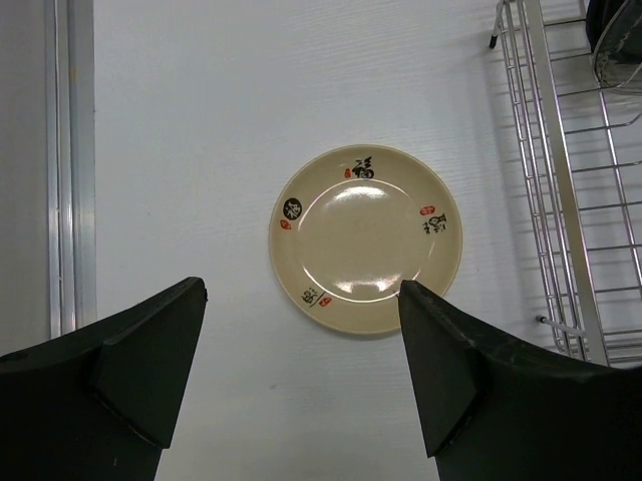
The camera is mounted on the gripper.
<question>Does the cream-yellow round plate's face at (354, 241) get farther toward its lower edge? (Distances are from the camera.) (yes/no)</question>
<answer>no</answer>
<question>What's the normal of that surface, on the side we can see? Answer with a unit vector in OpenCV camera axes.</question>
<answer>(-0.09, -0.15, -0.98)</answer>
